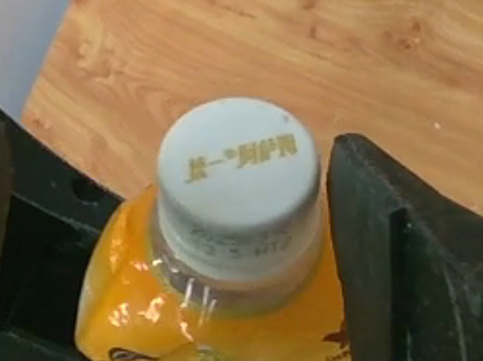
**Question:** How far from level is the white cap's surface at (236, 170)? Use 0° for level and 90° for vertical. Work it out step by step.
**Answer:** Normal (right, down, forward): x=-0.04, y=-0.50, z=-0.86
Up: x=-0.74, y=-0.22, z=-0.64
Result: 46 degrees.

